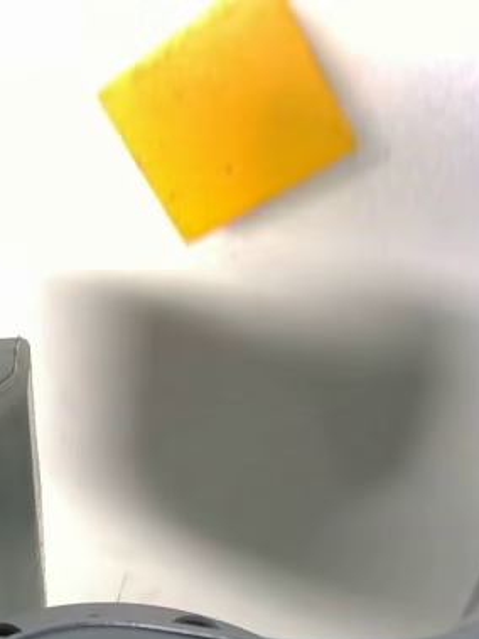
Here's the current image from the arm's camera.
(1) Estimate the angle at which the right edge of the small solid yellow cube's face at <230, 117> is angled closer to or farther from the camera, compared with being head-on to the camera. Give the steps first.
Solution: Normal (right, down, forward): (-0.02, 0.36, -0.93)
Result: closer by 2 deg
